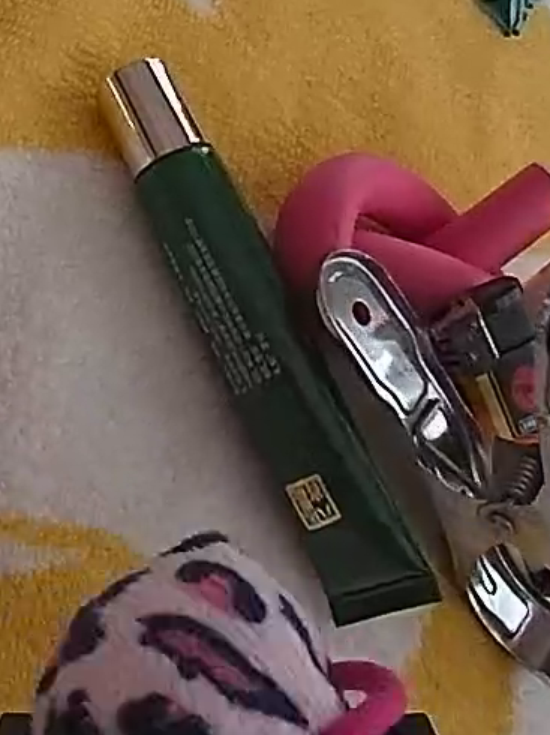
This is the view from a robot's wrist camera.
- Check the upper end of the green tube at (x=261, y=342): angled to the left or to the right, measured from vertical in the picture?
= left
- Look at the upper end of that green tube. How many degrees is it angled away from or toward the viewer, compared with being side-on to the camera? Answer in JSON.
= {"direction": "away", "degrees": 4}
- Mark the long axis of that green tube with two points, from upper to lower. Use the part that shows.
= (x=120, y=68) and (x=394, y=621)
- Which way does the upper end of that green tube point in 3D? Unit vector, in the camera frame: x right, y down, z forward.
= [-0.44, -0.90, 0.03]
